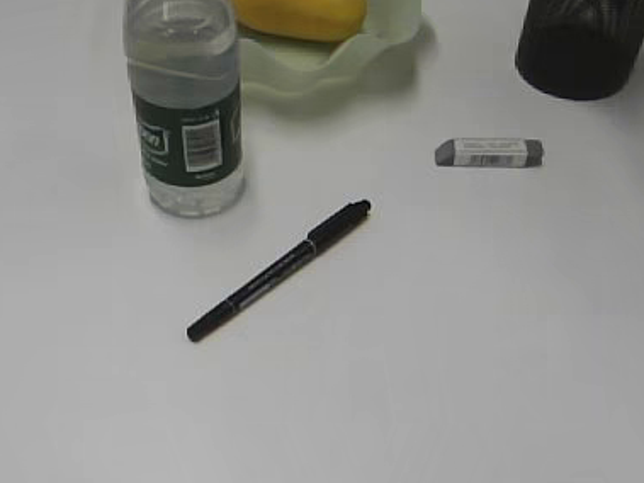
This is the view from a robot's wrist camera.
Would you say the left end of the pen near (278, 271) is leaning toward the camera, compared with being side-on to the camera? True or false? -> True
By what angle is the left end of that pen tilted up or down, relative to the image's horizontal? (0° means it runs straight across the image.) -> 37 degrees down
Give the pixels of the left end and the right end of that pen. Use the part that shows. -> (189, 338) and (369, 203)
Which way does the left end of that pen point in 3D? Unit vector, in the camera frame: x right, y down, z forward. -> x=-0.69, y=0.51, z=-0.52
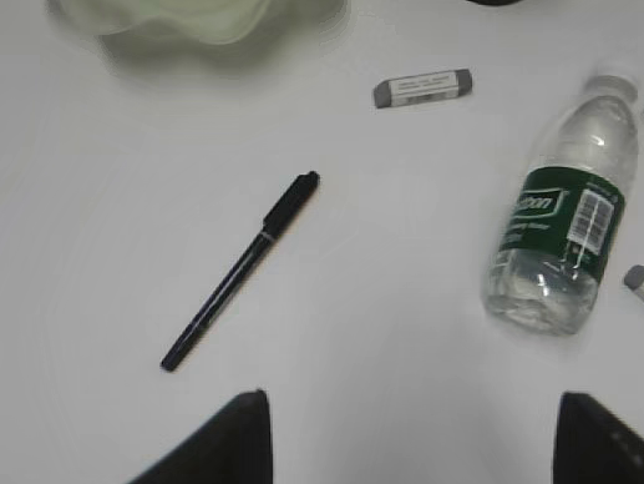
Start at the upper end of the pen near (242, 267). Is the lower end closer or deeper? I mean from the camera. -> Closer
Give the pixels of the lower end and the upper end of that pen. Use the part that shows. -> (164, 369) and (315, 172)
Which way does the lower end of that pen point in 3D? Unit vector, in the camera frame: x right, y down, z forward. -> x=-0.57, y=0.79, z=-0.24
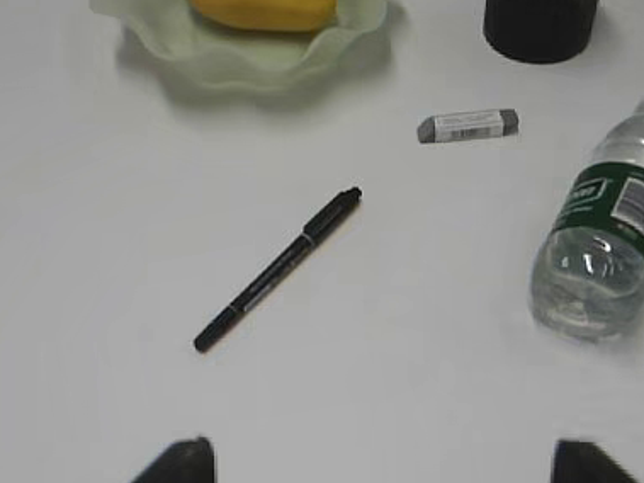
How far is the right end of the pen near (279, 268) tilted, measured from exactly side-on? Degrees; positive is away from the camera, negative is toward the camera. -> 25
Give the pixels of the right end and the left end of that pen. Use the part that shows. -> (358, 189) and (197, 349)
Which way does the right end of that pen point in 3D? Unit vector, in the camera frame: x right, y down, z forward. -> x=0.62, y=-0.63, z=0.46
